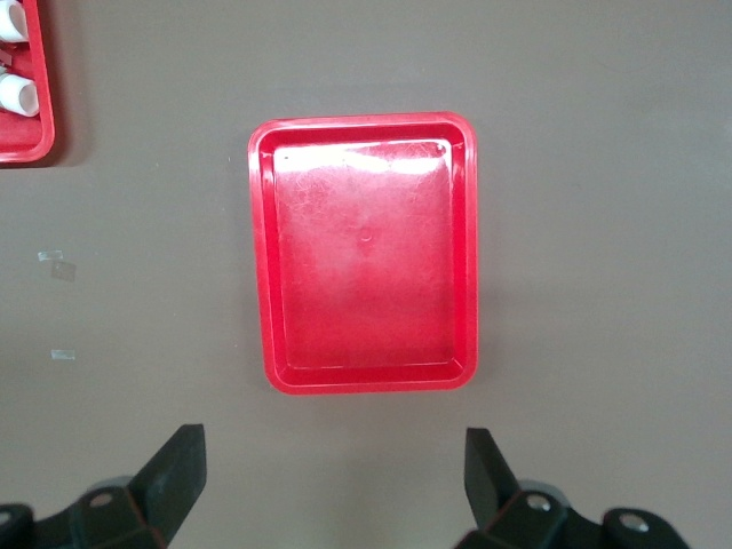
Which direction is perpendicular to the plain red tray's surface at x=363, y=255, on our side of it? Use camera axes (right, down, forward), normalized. [-0.01, 0.14, -0.99]
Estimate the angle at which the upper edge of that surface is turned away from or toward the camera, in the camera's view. toward the camera by 6 degrees
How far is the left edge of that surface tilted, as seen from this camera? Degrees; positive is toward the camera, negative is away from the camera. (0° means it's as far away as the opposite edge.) -1
